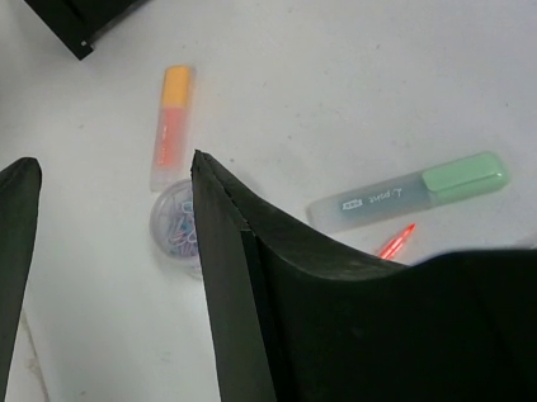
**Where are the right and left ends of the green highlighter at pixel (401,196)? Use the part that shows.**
(505,168) and (310,221)

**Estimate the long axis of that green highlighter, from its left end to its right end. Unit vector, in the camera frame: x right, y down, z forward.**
[0.94, -0.30, -0.19]

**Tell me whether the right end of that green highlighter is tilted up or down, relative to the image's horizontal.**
Up

